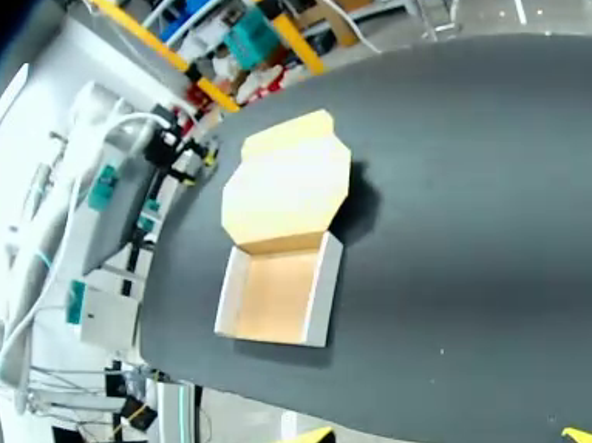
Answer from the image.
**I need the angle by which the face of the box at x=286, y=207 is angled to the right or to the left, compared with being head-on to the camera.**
43° to the left

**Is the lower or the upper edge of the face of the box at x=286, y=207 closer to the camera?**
the lower edge

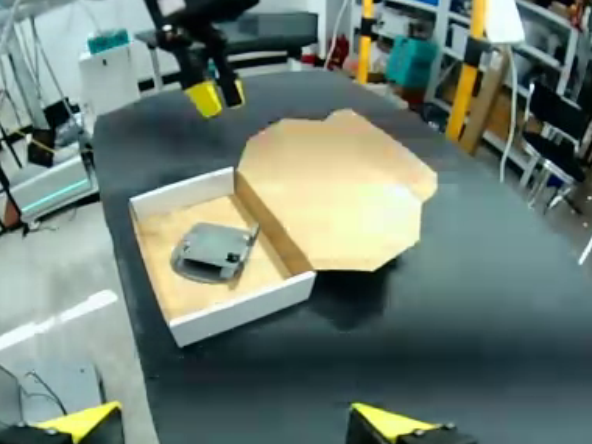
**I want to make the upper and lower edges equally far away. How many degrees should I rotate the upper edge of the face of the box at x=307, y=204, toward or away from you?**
turn it 40° toward me

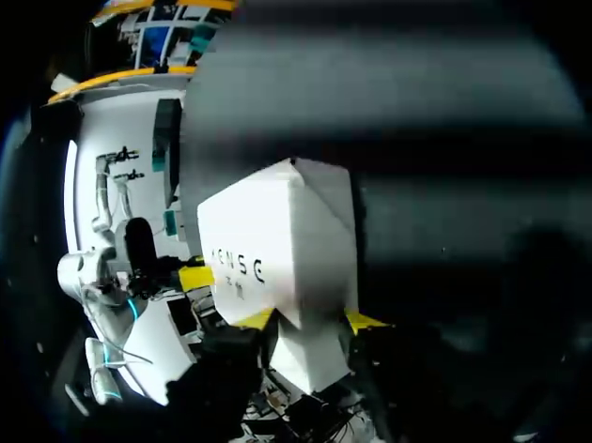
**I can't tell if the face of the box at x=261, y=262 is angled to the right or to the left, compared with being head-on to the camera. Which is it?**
to the left

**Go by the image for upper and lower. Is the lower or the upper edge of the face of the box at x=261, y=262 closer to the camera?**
the upper edge

